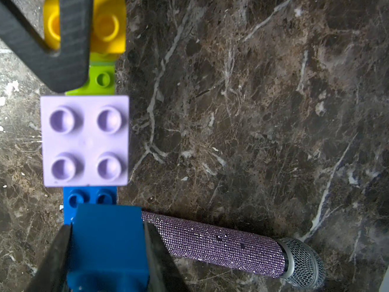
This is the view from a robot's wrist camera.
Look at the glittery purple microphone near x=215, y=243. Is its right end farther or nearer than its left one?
farther
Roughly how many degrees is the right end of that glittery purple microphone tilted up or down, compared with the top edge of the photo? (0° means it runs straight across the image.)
down by 16°
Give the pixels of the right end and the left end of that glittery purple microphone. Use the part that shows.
x=324, y=273 and x=141, y=222
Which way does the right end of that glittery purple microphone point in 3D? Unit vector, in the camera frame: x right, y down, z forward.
(0.88, 0.22, 0.42)
